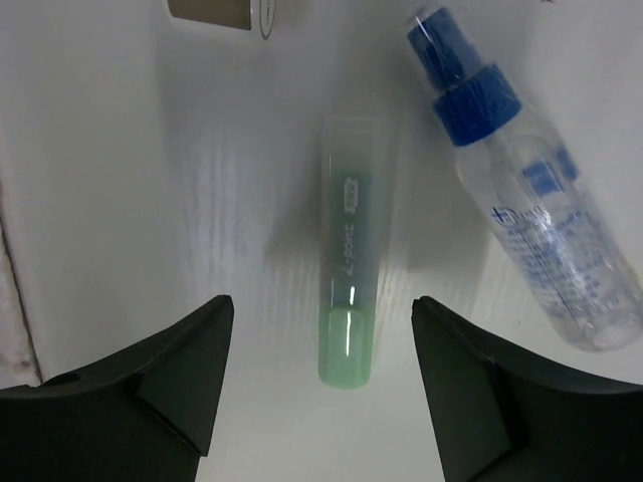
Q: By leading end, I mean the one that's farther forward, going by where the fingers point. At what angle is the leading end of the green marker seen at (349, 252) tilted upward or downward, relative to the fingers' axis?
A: 61° up
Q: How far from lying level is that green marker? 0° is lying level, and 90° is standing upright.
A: 4°
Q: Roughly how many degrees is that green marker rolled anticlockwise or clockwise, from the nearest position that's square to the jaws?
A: 1° clockwise
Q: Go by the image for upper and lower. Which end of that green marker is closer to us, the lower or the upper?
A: upper
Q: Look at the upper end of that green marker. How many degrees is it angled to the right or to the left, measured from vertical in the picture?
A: 2° right
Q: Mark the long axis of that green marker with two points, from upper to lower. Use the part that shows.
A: (353, 117) and (344, 388)
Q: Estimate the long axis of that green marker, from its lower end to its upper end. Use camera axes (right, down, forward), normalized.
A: x=0.01, y=-0.95, z=-0.32
